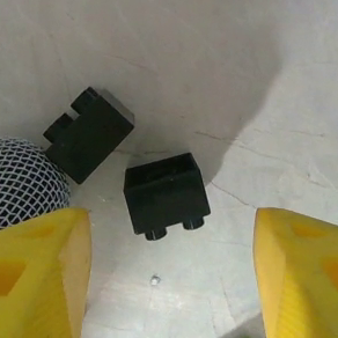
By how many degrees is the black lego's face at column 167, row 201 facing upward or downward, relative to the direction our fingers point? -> up by 27°
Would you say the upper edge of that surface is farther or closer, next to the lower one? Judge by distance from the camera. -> closer
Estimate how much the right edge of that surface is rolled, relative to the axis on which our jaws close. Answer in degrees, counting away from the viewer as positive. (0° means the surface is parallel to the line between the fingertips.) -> 4
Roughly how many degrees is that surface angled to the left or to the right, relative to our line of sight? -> right by 4°
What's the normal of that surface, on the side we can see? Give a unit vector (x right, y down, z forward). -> (0.07, 0.21, -0.97)
